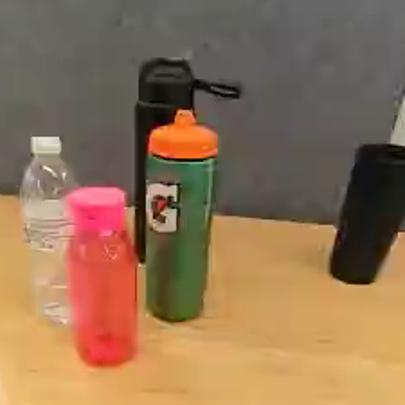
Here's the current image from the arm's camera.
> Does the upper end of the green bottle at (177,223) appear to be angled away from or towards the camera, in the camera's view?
Towards the camera
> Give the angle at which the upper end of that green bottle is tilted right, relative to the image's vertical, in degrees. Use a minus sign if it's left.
3
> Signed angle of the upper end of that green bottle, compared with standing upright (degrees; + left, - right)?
0
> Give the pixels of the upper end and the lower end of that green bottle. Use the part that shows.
(183,110) and (172,321)
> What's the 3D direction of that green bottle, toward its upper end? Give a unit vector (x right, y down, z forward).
x=0.07, y=-0.95, z=-0.31
